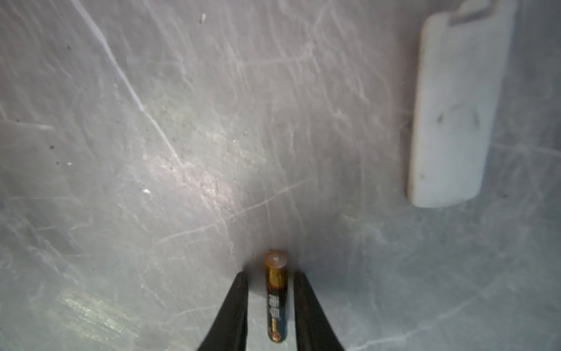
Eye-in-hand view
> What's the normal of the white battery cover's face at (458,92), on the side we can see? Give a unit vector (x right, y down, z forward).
(0.04, 0.40, -0.92)
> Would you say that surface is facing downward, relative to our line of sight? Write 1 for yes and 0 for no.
1
